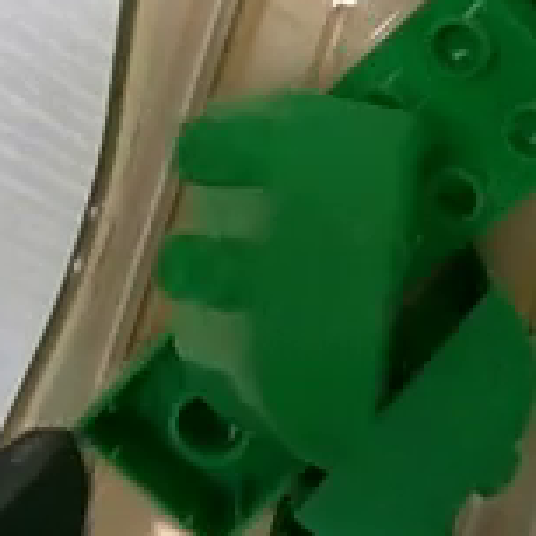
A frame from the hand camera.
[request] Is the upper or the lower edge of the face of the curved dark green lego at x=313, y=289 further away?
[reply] lower
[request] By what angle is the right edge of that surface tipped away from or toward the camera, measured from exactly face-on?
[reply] toward by 1 degree
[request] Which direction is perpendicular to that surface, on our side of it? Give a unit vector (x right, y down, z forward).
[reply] [-0.05, 0.22, -0.97]
